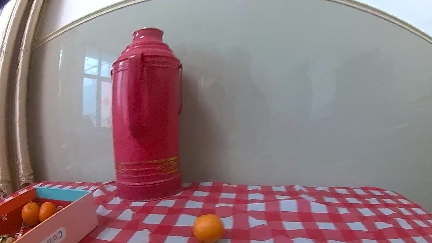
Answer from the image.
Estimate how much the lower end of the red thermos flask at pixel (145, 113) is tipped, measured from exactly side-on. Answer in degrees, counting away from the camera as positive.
0
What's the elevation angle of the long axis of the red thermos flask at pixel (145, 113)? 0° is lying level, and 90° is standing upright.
88°
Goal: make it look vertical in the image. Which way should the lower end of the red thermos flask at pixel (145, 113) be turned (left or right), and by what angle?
0°
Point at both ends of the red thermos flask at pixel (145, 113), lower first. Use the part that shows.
(149, 200) and (150, 28)
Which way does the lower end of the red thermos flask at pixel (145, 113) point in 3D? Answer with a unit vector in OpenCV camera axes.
[-0.03, 1.00, 0.04]
